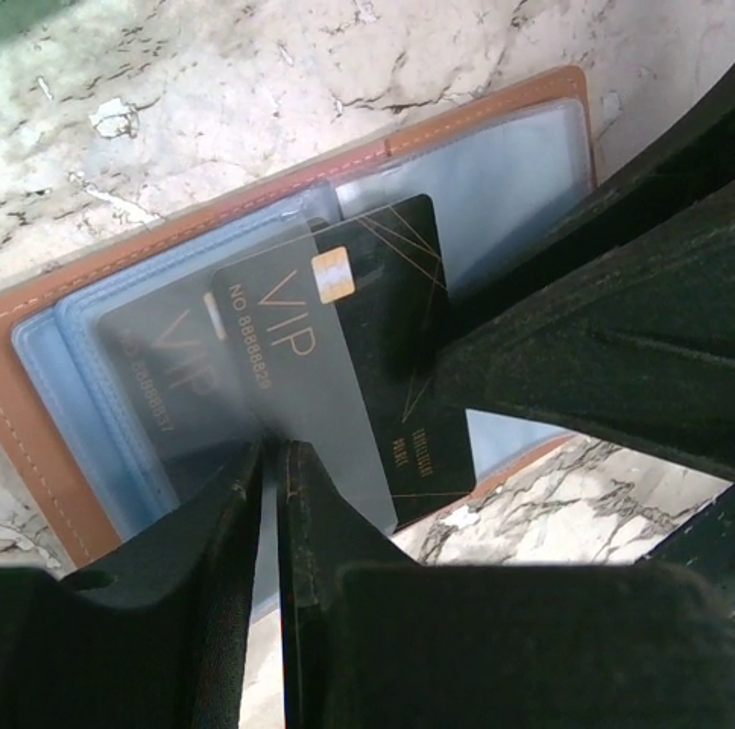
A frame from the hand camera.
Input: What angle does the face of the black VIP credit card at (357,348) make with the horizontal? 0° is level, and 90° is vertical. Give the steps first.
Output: Normal (right, down, forward): (0.48, 0.29, -0.83)
Up: (0.48, 0.29, -0.82)
Result: 1 degree
